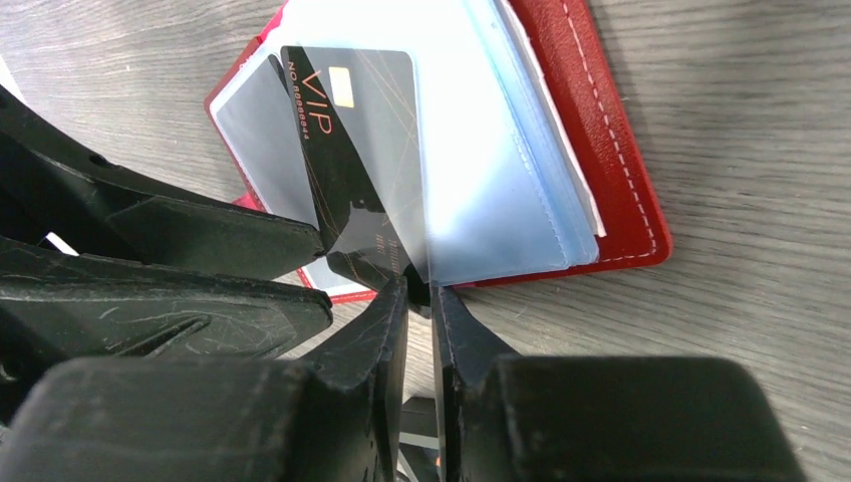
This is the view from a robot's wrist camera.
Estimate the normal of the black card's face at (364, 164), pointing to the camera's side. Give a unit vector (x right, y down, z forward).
x=-0.61, y=0.42, z=-0.67
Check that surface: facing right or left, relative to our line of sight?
Left
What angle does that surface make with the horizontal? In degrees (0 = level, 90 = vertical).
1 deg
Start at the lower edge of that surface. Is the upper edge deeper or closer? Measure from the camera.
Closer
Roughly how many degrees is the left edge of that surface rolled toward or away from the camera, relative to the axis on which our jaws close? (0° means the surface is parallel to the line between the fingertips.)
37 deg away
